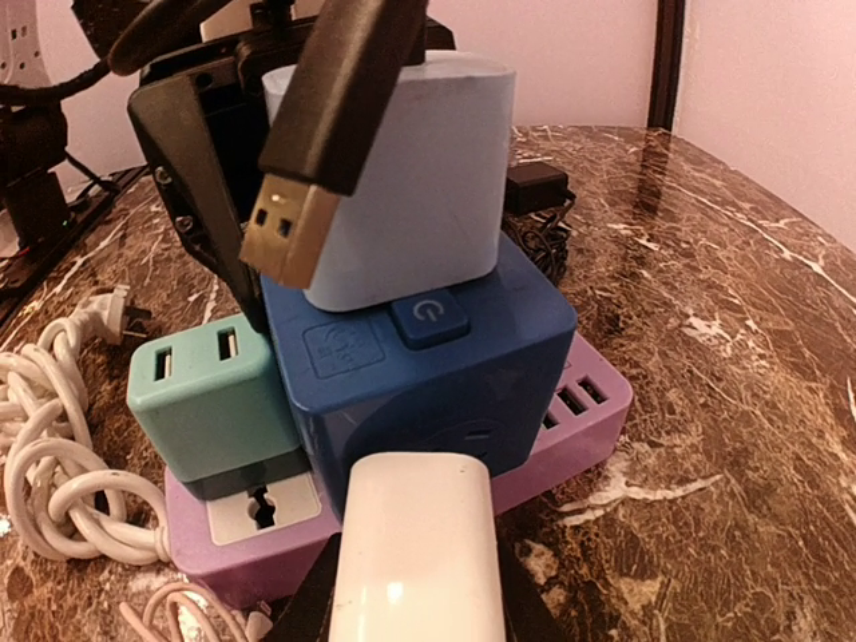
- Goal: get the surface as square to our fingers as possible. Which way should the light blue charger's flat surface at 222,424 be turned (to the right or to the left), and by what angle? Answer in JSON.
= {"turn": "left", "degrees": 22}
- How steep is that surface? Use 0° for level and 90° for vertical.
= 88°
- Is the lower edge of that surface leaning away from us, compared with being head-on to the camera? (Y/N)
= Y
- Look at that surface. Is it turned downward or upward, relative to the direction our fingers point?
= down
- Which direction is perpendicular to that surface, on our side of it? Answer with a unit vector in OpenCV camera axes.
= [0.39, 0.53, -0.76]
